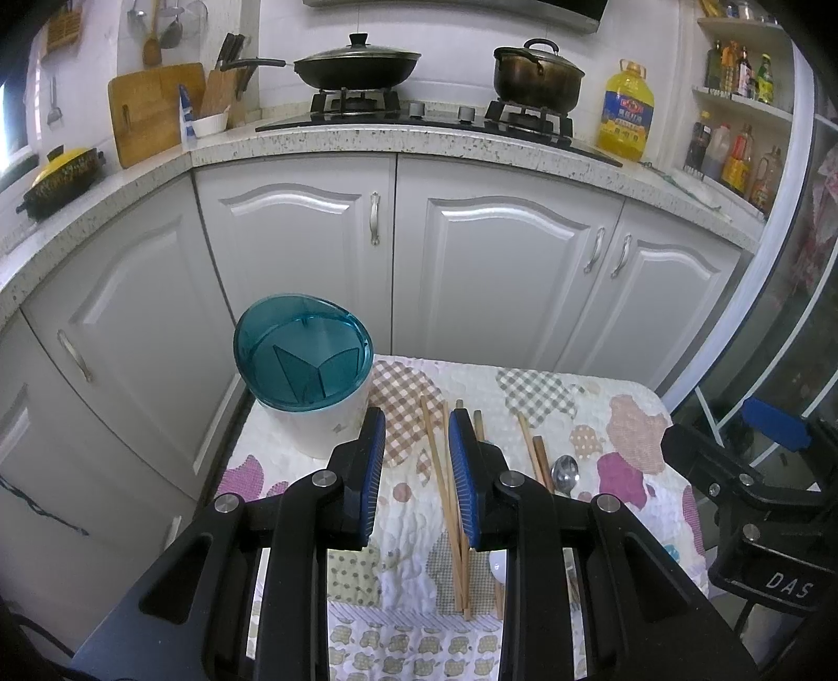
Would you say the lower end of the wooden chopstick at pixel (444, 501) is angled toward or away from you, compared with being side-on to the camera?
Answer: toward
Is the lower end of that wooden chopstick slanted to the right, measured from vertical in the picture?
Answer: yep
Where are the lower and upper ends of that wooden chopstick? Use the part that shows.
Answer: (465, 604) and (423, 395)
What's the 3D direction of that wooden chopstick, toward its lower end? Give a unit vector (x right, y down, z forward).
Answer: x=0.15, y=0.70, z=-0.70
